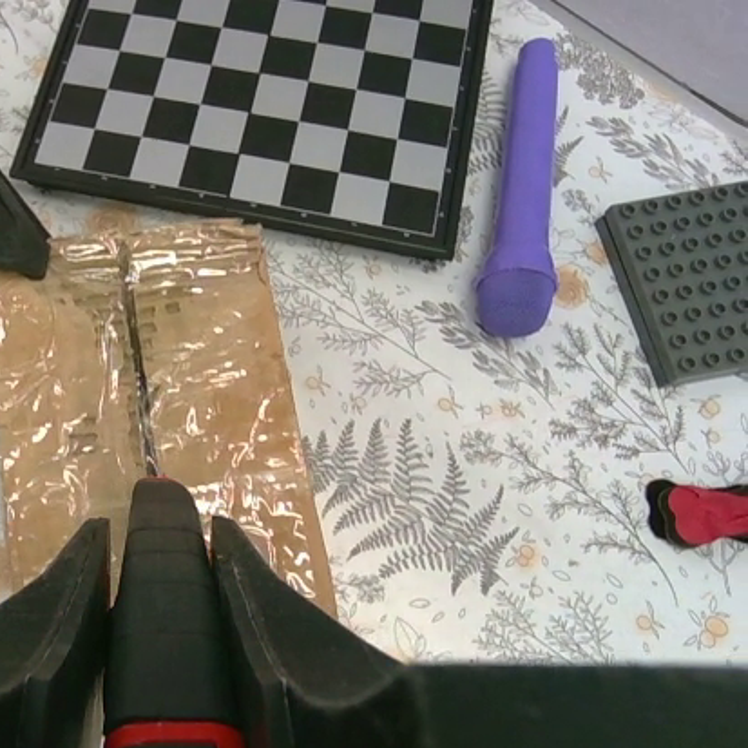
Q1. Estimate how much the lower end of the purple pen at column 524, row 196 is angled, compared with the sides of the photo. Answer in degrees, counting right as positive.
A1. -6

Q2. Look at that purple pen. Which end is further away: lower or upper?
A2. Upper

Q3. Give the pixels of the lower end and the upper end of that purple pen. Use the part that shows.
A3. column 509, row 336 and column 542, row 39

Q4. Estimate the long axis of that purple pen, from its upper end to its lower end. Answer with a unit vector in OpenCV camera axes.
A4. x=-0.15, y=0.87, z=-0.47

